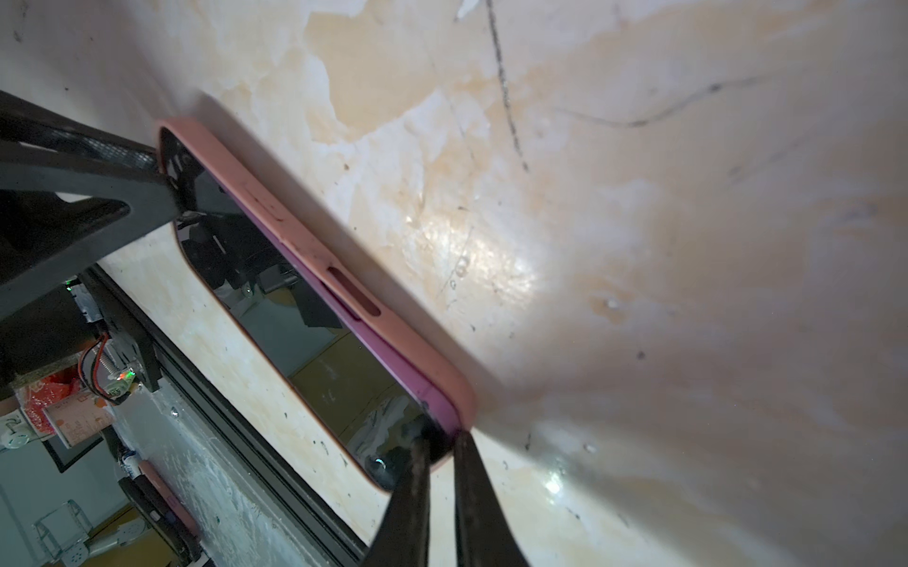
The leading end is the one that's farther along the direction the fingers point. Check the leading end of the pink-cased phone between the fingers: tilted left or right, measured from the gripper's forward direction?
left
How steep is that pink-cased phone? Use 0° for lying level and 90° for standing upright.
0°
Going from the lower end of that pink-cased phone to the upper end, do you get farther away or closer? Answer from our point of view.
farther away
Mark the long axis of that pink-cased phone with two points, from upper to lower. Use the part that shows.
171,115 and 473,424
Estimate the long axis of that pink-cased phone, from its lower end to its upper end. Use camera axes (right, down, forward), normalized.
[-0.75, -0.65, 0.14]
